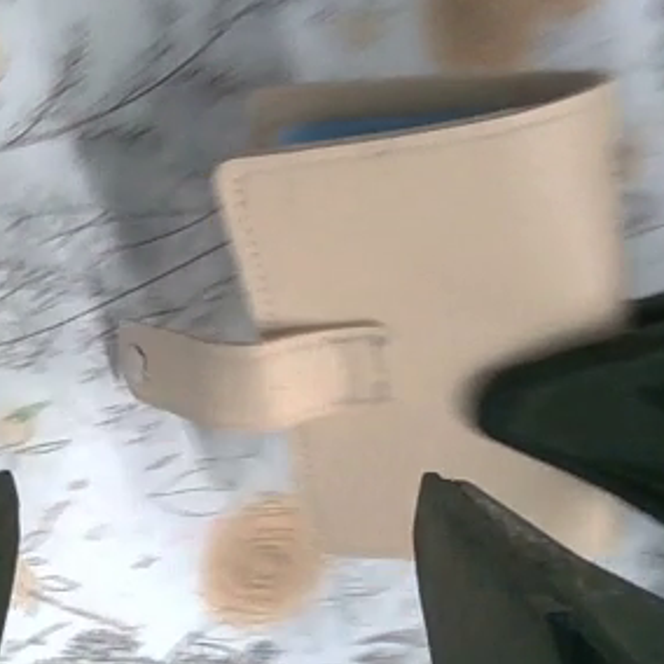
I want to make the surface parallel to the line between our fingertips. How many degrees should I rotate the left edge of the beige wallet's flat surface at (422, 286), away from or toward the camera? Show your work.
Normal (right, down, forward): [-0.08, 0.52, -0.85]
Line between the fingertips: [1.00, 0.01, 0.10]
Result: Turn it toward the camera by 9 degrees.
